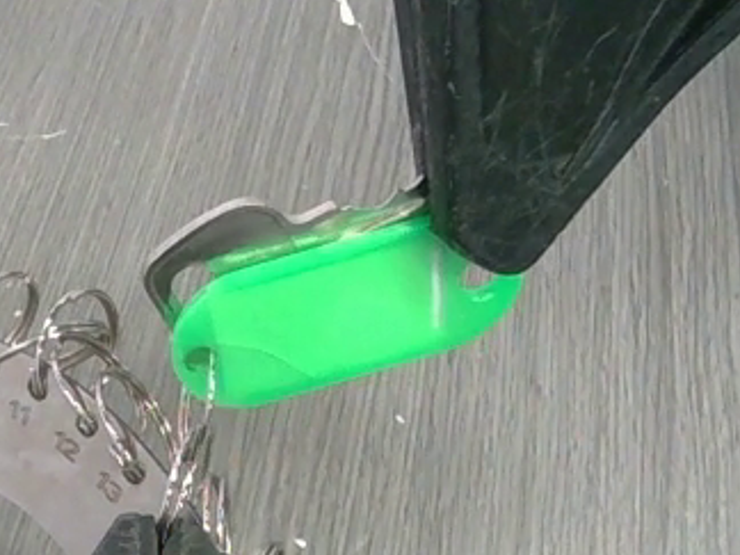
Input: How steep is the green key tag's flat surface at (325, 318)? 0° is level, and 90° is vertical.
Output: 63 degrees.
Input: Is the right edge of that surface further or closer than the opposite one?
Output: Further.
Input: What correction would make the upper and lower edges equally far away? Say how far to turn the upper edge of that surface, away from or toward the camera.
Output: Turn it away from the camera by 27 degrees.
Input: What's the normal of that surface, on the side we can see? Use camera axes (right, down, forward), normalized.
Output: [0.32, 0.40, -0.86]
